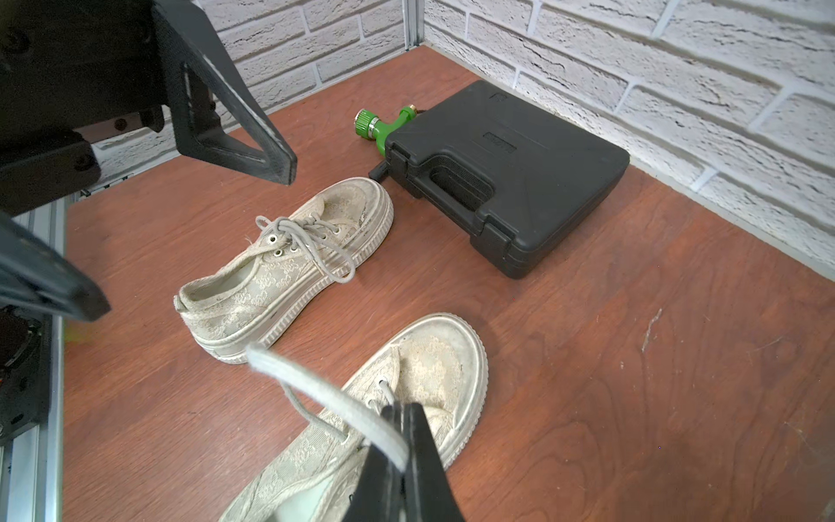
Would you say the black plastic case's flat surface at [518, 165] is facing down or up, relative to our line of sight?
up

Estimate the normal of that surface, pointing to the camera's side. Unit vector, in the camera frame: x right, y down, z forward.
x=-0.03, y=-0.53, z=-0.85

